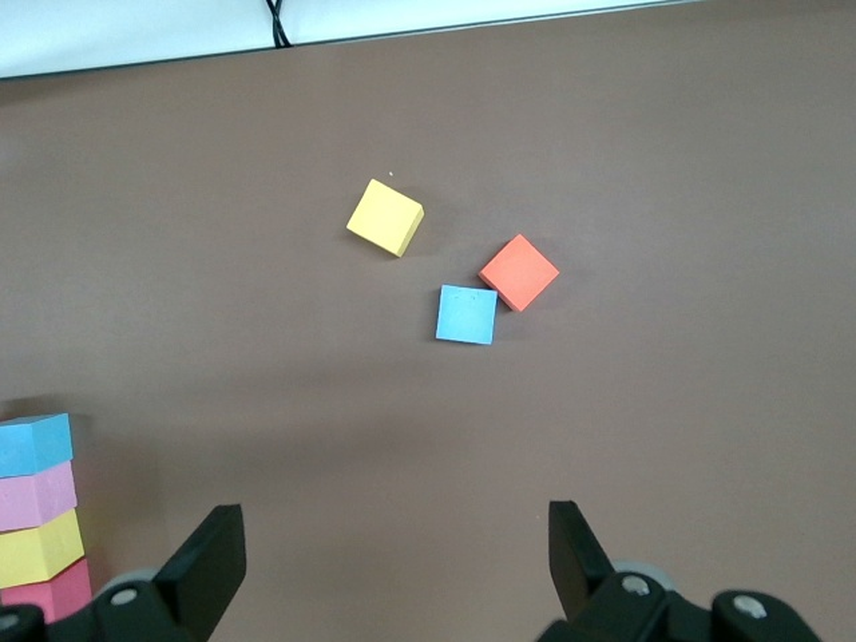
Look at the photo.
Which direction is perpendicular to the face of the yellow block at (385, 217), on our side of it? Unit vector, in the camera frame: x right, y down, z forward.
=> (-0.05, 0.05, -1.00)
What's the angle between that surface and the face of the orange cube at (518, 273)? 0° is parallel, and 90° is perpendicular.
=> 1°
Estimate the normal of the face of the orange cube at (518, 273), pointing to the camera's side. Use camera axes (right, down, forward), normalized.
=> (-0.06, 0.05, -1.00)
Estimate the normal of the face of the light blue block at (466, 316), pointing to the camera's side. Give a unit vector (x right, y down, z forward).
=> (-0.08, 0.04, -1.00)
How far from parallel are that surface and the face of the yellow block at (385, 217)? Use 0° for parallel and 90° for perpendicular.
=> 2°
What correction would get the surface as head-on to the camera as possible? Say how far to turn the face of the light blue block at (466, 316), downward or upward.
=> Turn it up by 2°
